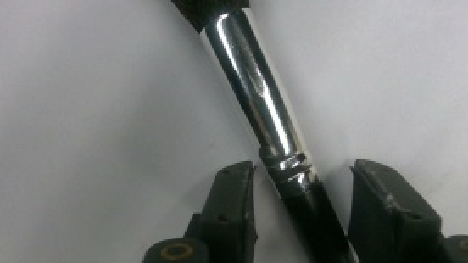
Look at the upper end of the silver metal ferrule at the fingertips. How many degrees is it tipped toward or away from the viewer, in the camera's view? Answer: toward the viewer by 1 degree
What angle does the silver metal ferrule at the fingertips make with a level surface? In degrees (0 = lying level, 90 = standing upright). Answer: 2 degrees
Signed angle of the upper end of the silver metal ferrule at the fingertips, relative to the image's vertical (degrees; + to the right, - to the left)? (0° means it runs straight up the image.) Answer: -25
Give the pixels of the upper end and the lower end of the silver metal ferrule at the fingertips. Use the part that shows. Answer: 221,15 and 304,192
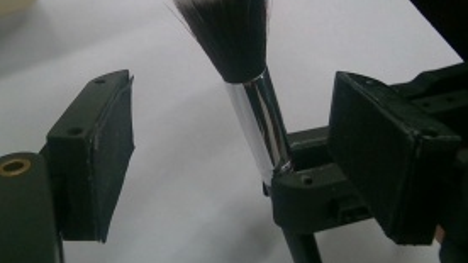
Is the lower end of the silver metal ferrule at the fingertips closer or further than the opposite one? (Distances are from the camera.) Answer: further
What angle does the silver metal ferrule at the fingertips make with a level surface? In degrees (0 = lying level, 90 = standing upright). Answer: 36 degrees
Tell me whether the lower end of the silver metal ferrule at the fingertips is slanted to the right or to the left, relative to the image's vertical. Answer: to the right
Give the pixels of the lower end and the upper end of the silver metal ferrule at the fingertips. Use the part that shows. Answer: 280,181 and 247,75
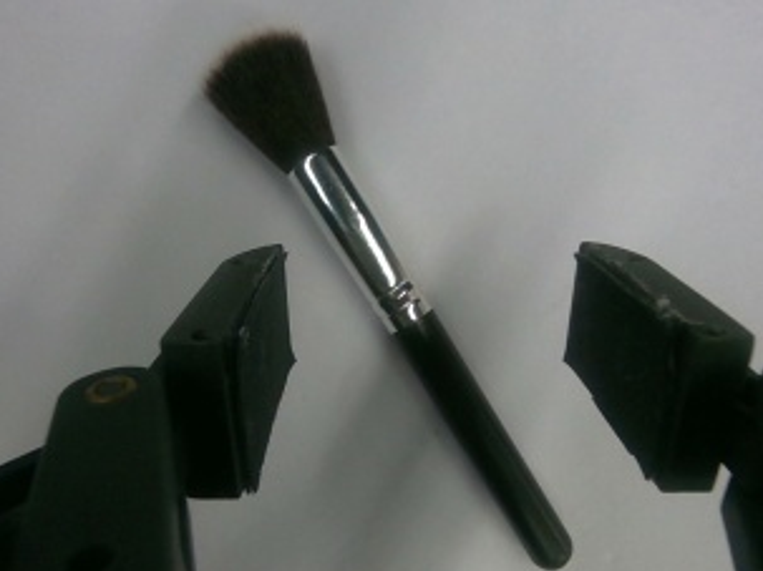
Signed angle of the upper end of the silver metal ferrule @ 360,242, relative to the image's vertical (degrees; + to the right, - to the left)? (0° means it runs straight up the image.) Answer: -32
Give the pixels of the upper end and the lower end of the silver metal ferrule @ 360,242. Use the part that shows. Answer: 307,156 and 411,325
